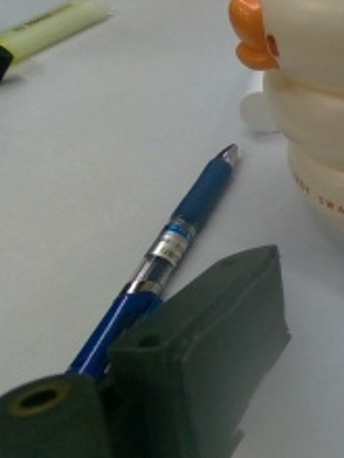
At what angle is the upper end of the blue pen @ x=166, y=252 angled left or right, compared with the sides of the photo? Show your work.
Ends: upper x=236, y=145; lower x=83, y=376
Result: 33° right
